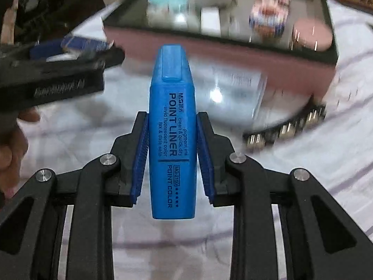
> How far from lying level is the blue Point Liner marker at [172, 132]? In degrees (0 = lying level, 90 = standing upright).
19 degrees
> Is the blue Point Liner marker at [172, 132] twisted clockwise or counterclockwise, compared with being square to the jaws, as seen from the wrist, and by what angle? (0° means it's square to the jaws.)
0 degrees
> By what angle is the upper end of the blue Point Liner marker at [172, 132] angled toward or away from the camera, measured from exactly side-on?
away by 9 degrees
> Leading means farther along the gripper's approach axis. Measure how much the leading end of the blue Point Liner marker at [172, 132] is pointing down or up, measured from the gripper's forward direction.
up by 50 degrees
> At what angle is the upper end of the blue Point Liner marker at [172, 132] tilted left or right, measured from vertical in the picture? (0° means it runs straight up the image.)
0 degrees
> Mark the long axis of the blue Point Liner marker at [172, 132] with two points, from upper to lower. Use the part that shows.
[172, 44] and [172, 219]
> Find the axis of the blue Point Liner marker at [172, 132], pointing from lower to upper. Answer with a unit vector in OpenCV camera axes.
(-0.02, -1.00, 0.10)
